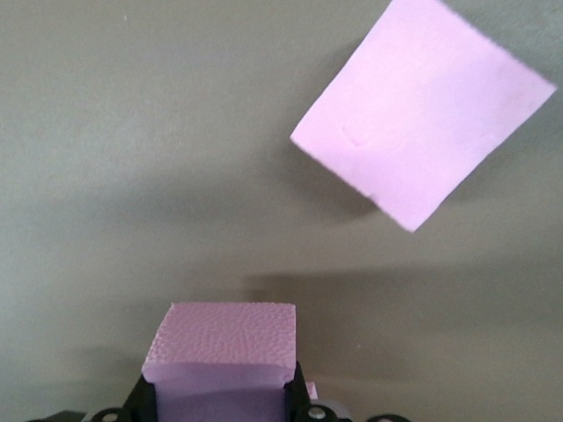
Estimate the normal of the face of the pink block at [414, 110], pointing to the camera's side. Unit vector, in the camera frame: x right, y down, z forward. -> x=-0.16, y=0.24, z=-0.96
